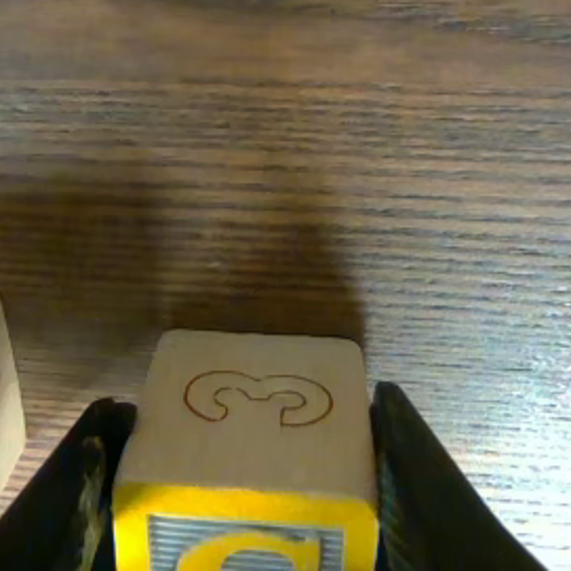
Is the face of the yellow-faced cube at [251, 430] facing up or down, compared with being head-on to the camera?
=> Up.
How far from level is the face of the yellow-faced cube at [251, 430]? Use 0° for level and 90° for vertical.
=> 87 degrees.
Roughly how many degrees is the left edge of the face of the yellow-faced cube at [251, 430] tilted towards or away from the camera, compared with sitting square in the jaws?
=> Away from the camera by 1 degree.
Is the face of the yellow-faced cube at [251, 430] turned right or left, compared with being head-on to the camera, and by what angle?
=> 0 degrees.
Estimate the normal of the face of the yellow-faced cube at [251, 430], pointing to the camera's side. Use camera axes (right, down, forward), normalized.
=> (0.03, -0.83, -0.55)
